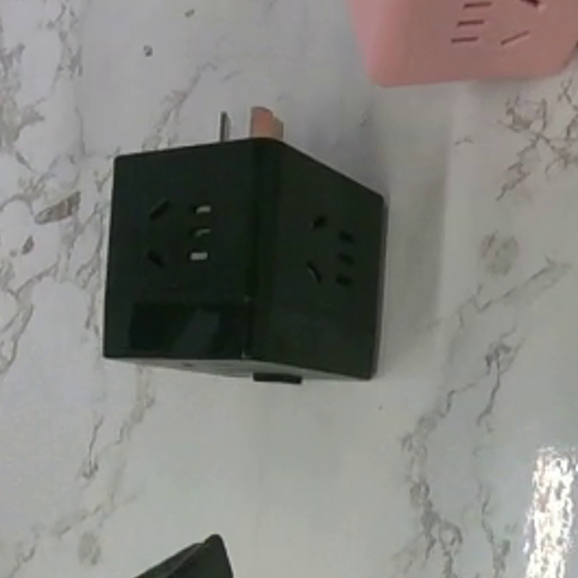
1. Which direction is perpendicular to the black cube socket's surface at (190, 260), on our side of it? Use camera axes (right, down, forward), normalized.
[-0.61, -0.18, -0.77]
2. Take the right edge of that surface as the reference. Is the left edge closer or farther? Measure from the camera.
Farther.
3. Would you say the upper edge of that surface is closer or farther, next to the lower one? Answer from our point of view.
Farther.
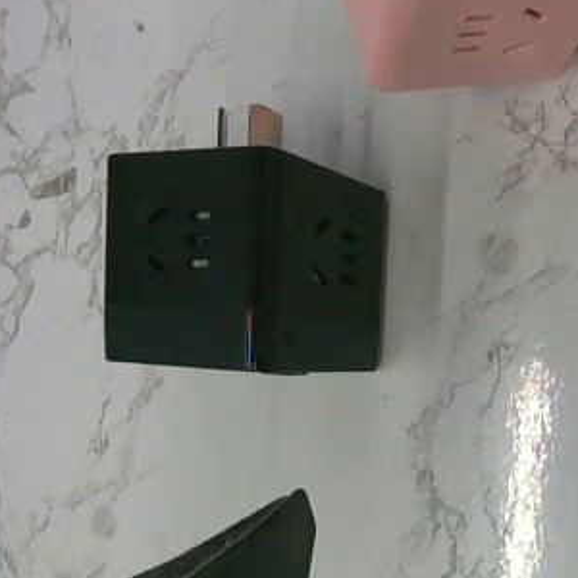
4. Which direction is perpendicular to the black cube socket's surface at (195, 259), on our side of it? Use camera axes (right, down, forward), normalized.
[-0.61, -0.10, -0.78]
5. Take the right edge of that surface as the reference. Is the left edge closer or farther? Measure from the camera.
Farther.
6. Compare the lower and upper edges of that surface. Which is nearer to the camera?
Lower.
